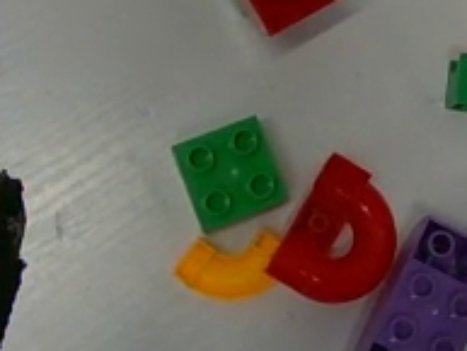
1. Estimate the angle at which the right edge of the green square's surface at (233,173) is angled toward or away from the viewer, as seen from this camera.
away from the viewer by 5°
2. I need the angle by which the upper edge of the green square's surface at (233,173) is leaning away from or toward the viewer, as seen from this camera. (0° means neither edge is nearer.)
away from the viewer by 6°
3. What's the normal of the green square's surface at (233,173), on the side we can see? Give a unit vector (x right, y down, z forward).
(0.08, -0.10, -0.99)
